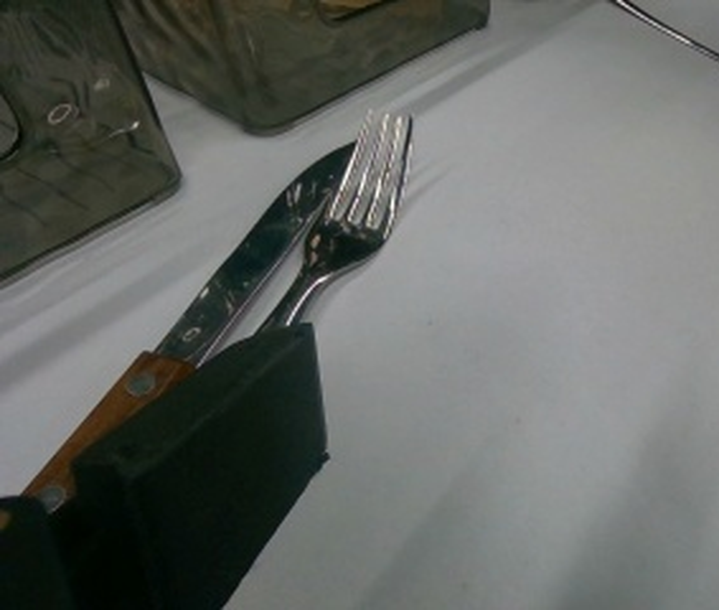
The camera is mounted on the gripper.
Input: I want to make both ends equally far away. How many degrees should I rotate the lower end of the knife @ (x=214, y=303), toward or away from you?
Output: Turn it away from me by 35°.
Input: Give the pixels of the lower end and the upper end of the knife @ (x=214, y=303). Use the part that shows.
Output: (x=34, y=504) and (x=354, y=146)
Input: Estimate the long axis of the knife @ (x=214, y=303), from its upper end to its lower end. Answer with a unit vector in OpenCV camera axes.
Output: (-0.40, 0.68, -0.62)
